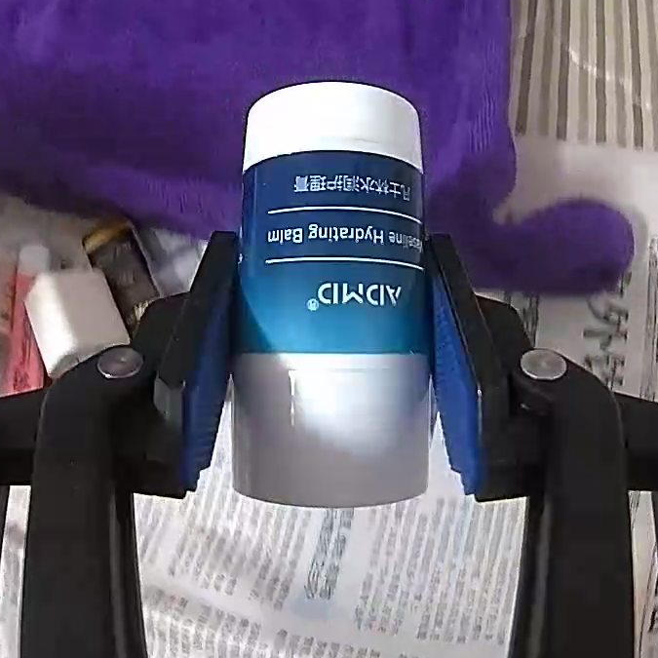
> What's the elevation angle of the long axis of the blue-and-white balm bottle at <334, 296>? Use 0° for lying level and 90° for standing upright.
3°
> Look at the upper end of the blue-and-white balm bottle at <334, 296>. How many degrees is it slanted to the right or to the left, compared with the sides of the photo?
2° to the right
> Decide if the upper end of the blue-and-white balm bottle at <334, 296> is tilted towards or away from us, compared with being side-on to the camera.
away from us
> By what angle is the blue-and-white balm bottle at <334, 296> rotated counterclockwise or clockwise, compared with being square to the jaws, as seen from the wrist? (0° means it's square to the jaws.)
2° clockwise
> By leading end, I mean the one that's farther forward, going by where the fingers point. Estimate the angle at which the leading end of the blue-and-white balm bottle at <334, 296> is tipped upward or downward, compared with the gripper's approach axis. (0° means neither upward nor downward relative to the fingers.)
47° upward
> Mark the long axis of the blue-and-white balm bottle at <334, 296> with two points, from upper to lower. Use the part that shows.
<340, 83> and <327, 507>
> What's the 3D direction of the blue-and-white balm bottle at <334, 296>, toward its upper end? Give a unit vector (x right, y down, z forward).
(0.03, -0.99, 0.11)
